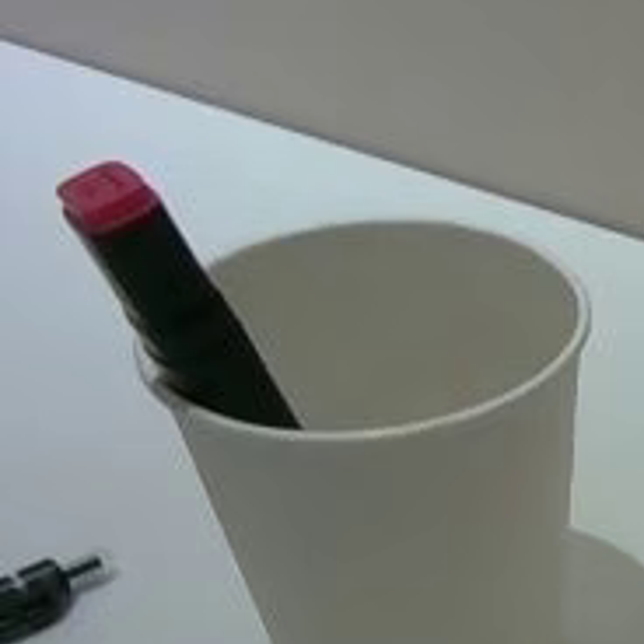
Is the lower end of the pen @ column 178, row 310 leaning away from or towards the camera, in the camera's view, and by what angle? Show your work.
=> Ends: lower column 268, row 441; upper column 81, row 171
Axis, upper to lower (right, down, forward): x=0.37, y=0.72, z=0.58
Result: 34° away from the camera.
